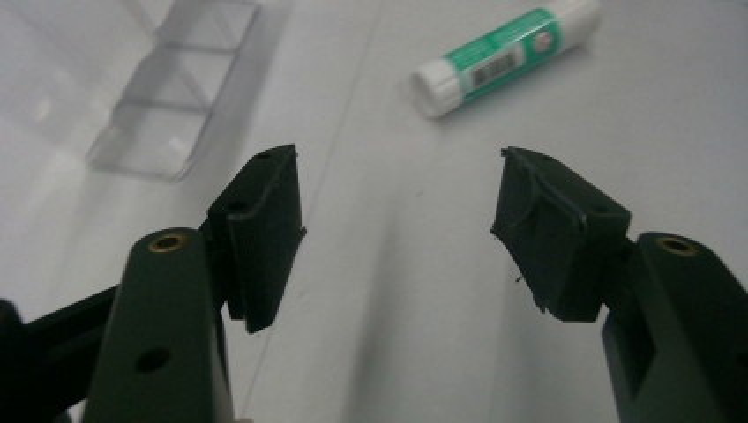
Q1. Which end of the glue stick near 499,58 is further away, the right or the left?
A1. the right end

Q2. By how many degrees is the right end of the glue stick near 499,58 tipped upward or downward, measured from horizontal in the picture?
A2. upward by 25°

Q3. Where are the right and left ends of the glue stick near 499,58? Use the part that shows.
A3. 601,11 and 414,97

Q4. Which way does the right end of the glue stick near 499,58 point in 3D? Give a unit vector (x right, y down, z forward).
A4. (0.89, -0.44, 0.11)

